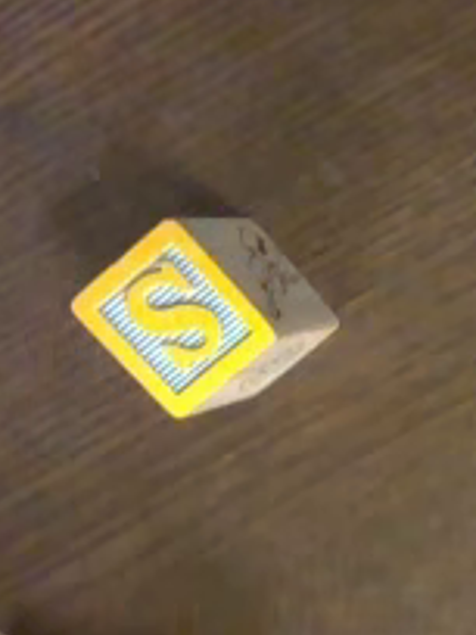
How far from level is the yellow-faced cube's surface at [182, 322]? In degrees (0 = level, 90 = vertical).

2°

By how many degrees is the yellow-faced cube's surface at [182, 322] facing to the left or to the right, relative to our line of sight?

left by 29°

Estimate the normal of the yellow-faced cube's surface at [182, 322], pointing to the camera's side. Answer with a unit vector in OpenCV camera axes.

(-0.45, 0.11, -0.89)

